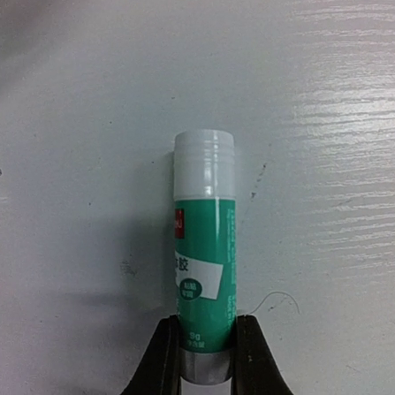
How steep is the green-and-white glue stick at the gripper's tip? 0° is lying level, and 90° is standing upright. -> 4 degrees.
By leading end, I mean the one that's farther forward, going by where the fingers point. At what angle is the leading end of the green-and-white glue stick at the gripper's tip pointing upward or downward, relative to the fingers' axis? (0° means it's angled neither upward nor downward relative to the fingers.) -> 58 degrees upward.
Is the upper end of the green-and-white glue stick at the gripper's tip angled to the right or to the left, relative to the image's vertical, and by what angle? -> 1 degree to the left.
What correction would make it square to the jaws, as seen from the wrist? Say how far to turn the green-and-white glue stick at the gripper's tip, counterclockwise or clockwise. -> Turn it 2 degrees clockwise.
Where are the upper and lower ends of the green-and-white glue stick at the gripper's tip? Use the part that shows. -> (202,130) and (208,384)
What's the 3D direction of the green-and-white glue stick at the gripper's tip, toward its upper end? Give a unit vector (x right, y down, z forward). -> x=-0.02, y=-1.00, z=0.05
